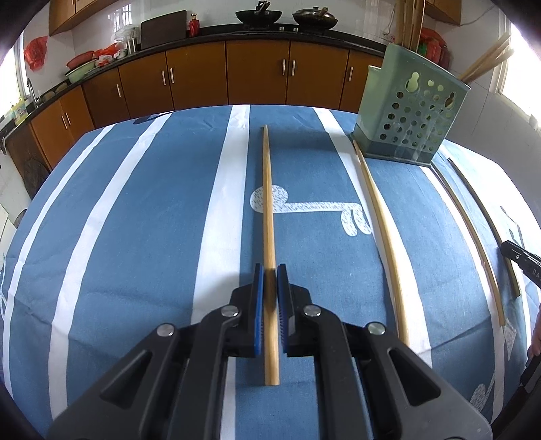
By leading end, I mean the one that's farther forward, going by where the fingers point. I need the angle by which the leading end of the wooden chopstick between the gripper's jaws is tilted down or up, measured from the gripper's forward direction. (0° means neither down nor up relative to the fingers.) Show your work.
Ends: upper 266,125; lower 272,385
Axis, lower to upper (right, down, forward): x=-0.03, y=-0.77, z=0.64
Fingers: x=-0.01, y=-0.26, z=0.97
Result: 35° up
